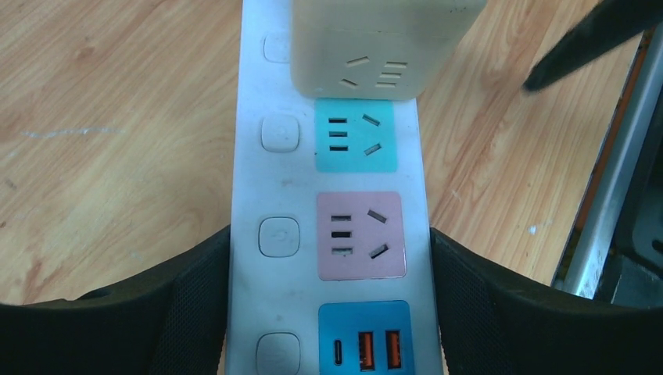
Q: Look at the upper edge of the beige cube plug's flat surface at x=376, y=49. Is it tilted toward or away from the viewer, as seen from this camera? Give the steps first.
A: Normal (right, down, forward): (-0.02, 0.96, -0.29)
Result: Toward
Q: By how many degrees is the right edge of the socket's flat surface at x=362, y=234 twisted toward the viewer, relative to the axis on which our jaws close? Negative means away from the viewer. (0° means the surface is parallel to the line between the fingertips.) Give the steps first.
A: Normal (right, down, forward): (0.09, -0.27, -0.96)
Line between the fingertips: (1.00, 0.02, -0.03)
Result: -6
